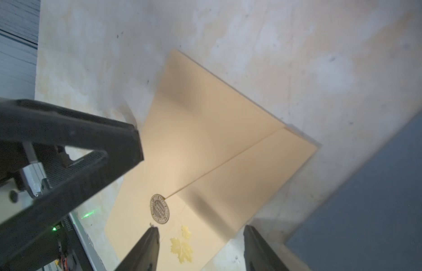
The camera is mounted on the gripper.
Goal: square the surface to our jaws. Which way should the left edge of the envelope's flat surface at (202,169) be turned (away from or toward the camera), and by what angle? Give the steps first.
Normal (right, down, forward): x=-0.46, y=0.07, z=-0.89
Line between the fingertips: x=1.00, y=0.01, z=0.05
Result: Turn it 30° toward the camera

